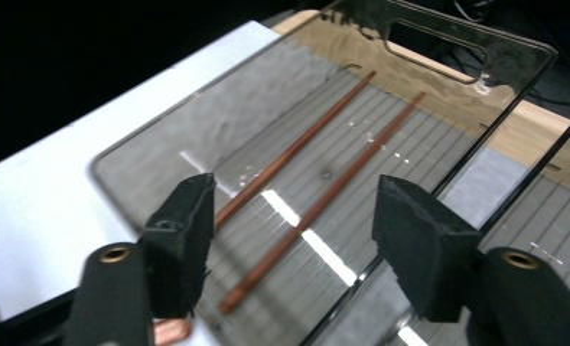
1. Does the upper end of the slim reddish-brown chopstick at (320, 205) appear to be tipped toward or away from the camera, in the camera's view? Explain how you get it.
Ends: upper (422, 93); lower (221, 312)
Axis, lower to upper (right, down, forward): x=0.66, y=-0.64, z=0.39
Result: away from the camera
